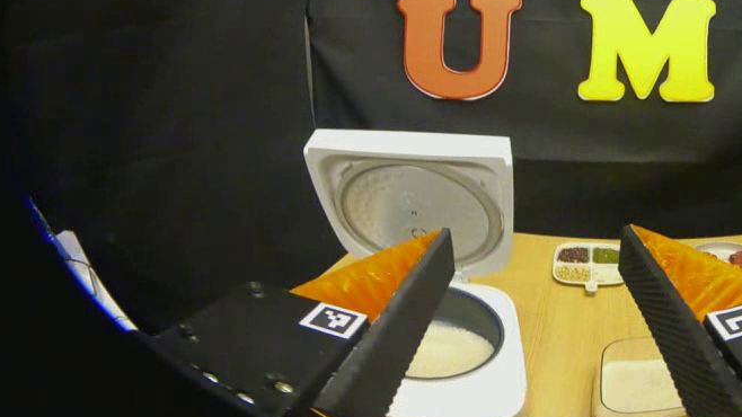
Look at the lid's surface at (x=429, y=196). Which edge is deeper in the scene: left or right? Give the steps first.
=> Normal (right, down, forward): (-0.35, 0.65, -0.68)
Result: Left
